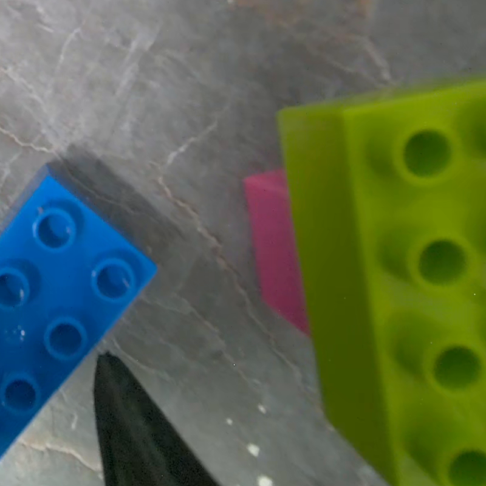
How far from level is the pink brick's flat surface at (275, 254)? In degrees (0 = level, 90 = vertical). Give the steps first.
Normal (right, down, forward): [-0.90, 0.22, -0.38]
Up: [0.41, 0.27, -0.87]
Result: 89 degrees
